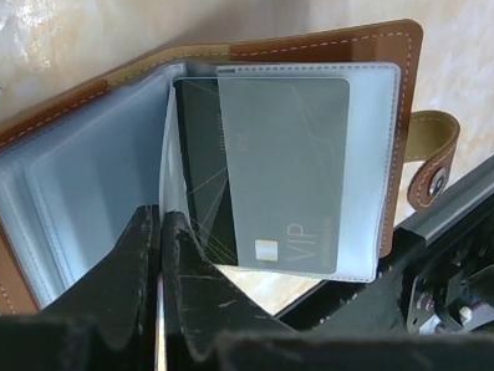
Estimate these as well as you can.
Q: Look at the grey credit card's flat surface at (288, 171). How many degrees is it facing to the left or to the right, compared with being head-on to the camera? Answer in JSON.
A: {"direction": "left", "degrees": 5}
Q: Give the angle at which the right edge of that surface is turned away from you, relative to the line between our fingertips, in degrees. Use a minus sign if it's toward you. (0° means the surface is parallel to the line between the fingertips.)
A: -15
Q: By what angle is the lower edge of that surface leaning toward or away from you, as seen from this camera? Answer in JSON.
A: {"direction": "away", "degrees": 35}
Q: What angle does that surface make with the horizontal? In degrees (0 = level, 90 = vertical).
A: 51°
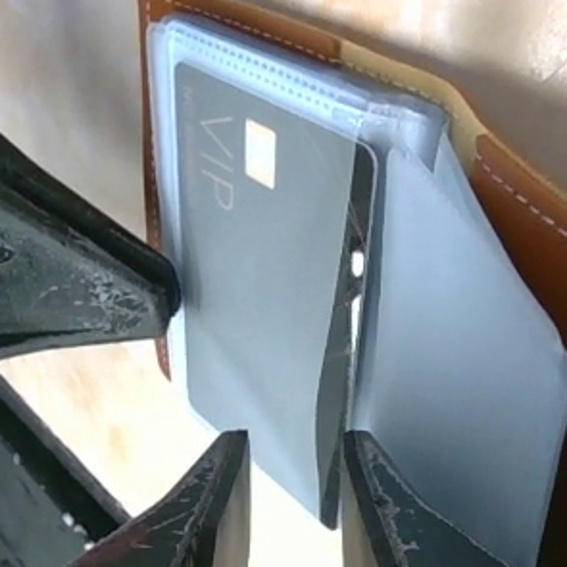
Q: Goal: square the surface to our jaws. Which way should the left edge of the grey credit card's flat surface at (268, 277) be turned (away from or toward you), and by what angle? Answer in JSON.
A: {"turn": "toward", "degrees": 49}
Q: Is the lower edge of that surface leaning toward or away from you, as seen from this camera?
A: away
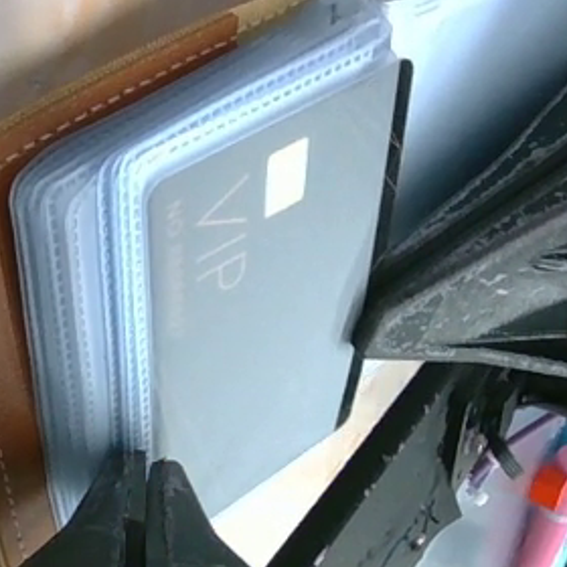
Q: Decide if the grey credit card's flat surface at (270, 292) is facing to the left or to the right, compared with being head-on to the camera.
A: right
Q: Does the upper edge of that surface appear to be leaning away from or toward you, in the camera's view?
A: toward
